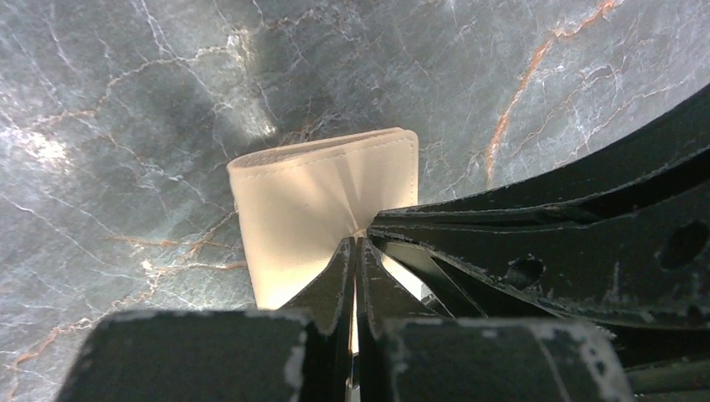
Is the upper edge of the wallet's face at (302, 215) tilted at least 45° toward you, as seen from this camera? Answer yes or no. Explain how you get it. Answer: Normal (right, down, forward): (0.39, 0.32, -0.86)
Result: No
